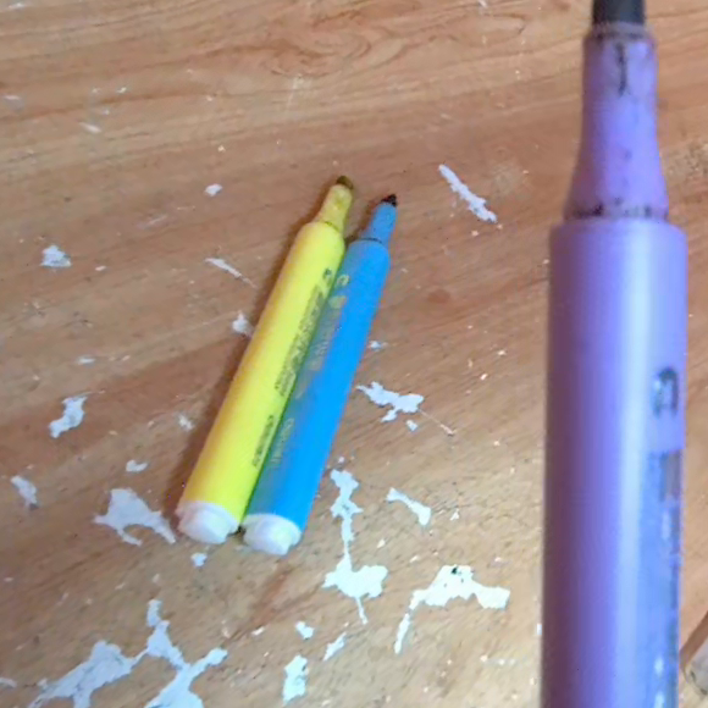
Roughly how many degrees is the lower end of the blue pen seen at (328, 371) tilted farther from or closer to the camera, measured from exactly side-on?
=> 31 degrees closer
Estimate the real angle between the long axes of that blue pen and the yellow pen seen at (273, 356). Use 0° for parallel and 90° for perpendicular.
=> 0 degrees
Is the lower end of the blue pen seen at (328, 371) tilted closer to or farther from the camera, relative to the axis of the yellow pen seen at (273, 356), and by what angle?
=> 0 degrees
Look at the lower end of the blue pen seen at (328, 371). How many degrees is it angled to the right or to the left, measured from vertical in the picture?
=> 19 degrees left
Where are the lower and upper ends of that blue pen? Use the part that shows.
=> (264, 553) and (389, 196)
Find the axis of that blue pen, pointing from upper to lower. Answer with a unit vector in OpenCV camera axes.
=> x=-0.28, y=0.81, z=-0.52
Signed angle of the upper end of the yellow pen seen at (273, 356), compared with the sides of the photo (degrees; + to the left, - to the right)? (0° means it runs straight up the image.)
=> -22
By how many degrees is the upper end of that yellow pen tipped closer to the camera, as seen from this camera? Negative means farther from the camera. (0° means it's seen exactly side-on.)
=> -31
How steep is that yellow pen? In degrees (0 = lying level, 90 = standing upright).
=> 0 degrees
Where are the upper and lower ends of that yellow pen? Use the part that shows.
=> (343, 179) and (199, 541)
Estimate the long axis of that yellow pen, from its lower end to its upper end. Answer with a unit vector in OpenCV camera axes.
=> x=0.28, y=-0.81, z=0.52
